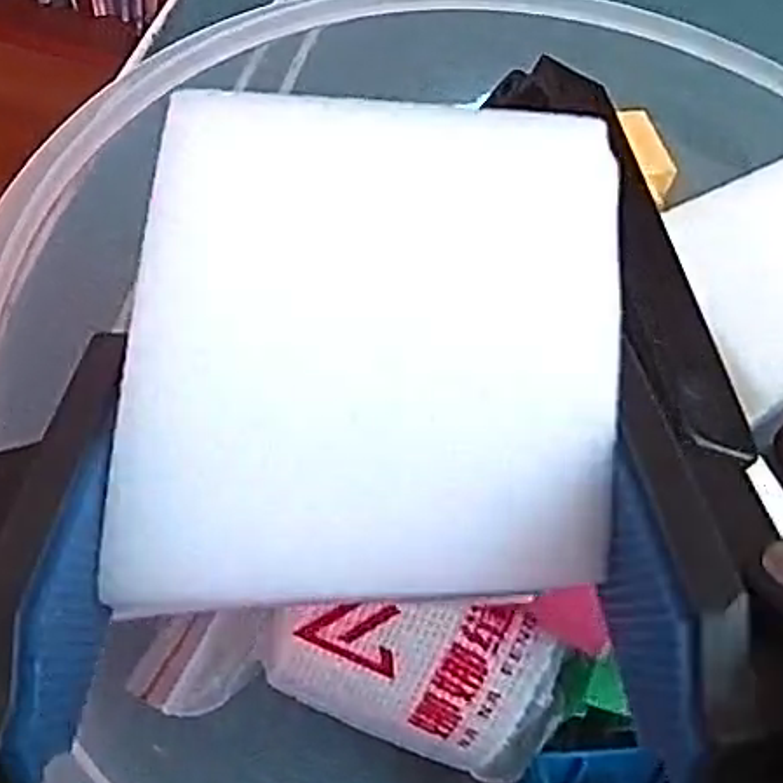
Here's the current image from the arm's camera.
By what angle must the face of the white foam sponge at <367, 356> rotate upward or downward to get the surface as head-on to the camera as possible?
turn it 13 degrees down
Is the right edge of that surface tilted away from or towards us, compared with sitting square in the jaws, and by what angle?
3 degrees away
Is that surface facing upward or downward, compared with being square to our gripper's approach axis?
up
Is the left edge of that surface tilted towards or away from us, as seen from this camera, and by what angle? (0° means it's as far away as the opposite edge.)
5 degrees towards
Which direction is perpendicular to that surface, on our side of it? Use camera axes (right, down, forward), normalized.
x=0.10, y=-0.19, z=-0.98
